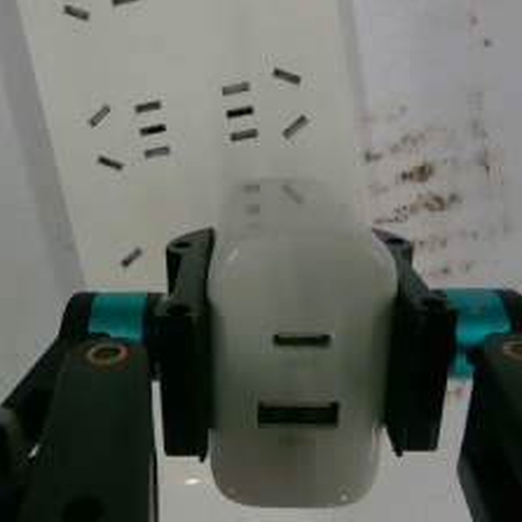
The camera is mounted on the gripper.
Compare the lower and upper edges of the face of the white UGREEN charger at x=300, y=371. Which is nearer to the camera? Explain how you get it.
Normal (right, down, forward): [0.05, 0.30, -0.95]
Result: upper
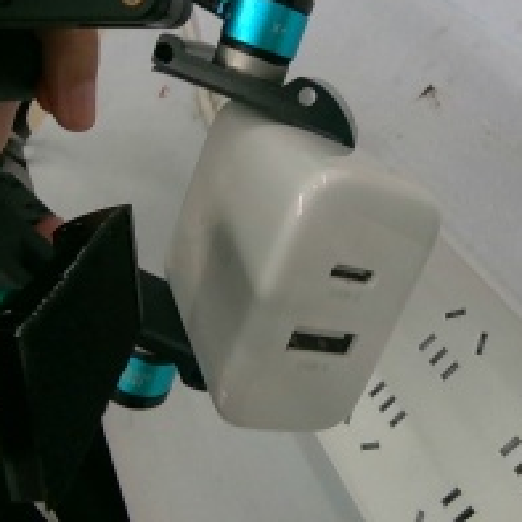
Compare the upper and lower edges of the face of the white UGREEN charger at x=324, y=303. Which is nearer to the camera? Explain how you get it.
Normal (right, down, forward): [0.20, 0.45, -0.87]
Result: upper
